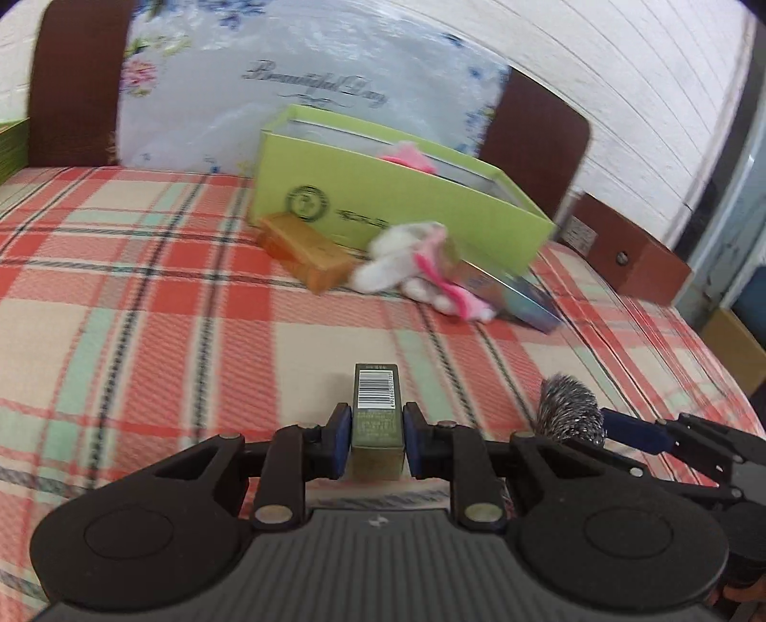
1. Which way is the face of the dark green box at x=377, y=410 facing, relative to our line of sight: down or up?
Up
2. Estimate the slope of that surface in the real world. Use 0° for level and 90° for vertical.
22°
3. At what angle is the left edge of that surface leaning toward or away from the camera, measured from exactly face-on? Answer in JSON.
{"direction": "none", "degrees": 0}
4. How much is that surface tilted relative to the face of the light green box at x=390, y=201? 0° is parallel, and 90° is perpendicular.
75°
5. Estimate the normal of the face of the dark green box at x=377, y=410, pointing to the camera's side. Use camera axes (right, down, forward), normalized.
x=0.01, y=-0.90, z=-0.43
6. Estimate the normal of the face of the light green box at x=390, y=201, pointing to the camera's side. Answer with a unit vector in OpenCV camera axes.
x=0.08, y=0.65, z=-0.76
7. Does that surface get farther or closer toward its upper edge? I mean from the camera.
Closer
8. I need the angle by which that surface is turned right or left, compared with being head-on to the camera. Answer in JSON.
{"direction": "right", "degrees": 6}
